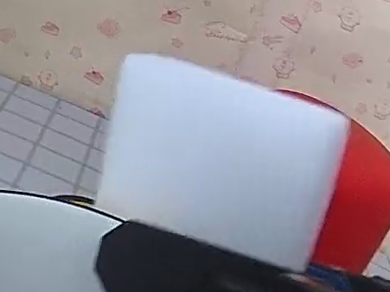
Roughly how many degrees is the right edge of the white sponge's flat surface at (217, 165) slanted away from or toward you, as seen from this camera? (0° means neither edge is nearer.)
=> toward me by 4°
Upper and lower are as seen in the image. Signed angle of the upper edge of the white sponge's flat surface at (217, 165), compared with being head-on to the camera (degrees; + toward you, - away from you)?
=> 3
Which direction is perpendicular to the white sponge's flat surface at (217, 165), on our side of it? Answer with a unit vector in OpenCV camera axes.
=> x=-0.10, y=0.03, z=-0.99
